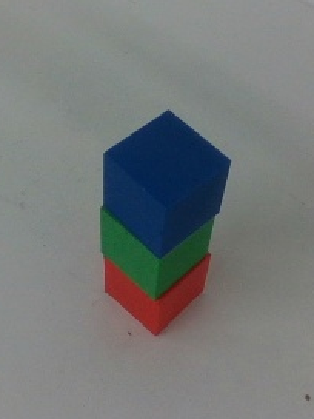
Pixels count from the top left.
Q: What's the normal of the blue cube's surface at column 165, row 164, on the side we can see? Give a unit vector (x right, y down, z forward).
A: x=0.11, y=-0.54, z=-0.84
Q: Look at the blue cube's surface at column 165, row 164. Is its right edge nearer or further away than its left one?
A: Further away.
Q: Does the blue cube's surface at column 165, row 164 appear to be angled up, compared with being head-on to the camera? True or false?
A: True.
